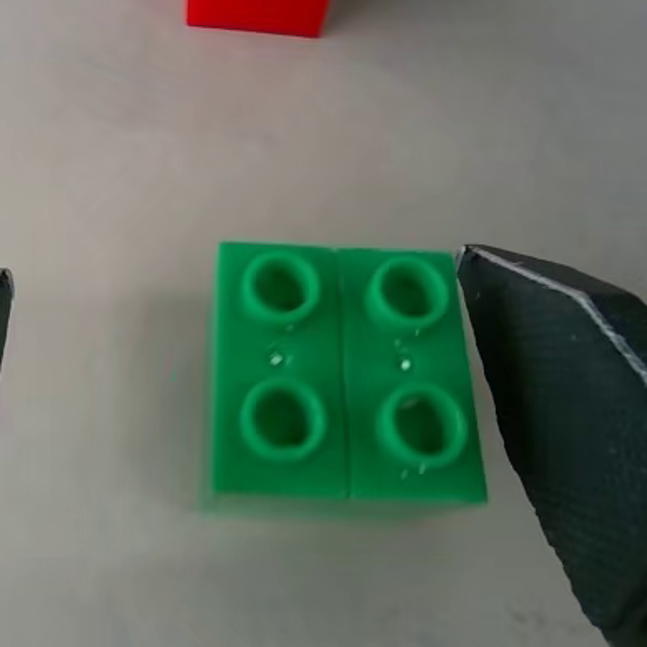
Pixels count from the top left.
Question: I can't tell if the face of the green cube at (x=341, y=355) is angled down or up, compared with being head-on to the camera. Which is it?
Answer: Up

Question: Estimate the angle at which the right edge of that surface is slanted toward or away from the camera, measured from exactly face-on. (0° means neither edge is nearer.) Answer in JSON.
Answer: {"direction": "away", "degrees": 12}

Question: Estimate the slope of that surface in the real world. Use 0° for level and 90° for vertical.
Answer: 1 degree

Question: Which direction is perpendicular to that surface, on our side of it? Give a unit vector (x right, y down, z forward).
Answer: [0.17, -0.31, -0.94]

